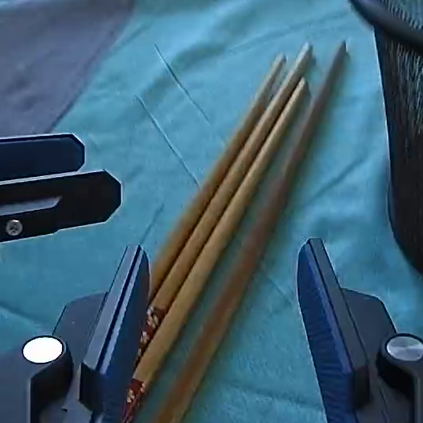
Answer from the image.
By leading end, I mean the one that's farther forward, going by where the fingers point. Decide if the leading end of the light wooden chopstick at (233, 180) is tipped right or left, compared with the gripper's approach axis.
Right

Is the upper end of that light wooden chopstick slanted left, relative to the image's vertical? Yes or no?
No

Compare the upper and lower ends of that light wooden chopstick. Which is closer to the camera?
Lower

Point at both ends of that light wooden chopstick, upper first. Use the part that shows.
(310, 45) and (153, 313)

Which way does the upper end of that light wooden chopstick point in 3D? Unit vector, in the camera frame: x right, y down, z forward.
x=0.47, y=-0.79, z=0.40

